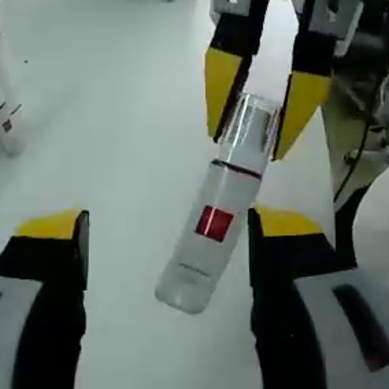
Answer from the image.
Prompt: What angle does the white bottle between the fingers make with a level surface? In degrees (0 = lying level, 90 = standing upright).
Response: 30 degrees.

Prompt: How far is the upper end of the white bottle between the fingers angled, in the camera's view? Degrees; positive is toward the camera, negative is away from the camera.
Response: -4

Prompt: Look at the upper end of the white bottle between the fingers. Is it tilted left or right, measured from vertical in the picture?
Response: Right.

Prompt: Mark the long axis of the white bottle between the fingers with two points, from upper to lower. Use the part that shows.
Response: (259, 96) and (176, 308)

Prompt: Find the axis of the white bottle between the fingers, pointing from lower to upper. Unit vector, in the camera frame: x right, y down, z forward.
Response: (0.36, -0.93, 0.07)

